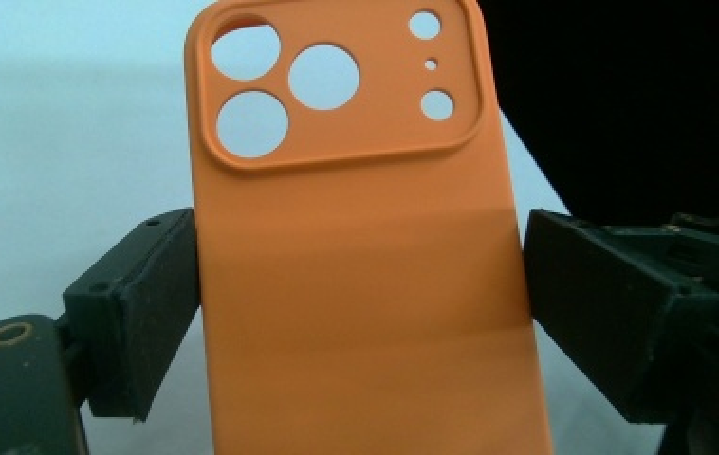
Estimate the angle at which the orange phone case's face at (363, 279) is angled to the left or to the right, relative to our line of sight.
To the right by 6°.

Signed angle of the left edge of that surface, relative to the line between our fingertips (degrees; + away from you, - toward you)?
1

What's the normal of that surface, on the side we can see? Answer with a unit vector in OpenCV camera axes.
x=0.09, y=-0.10, z=-0.99

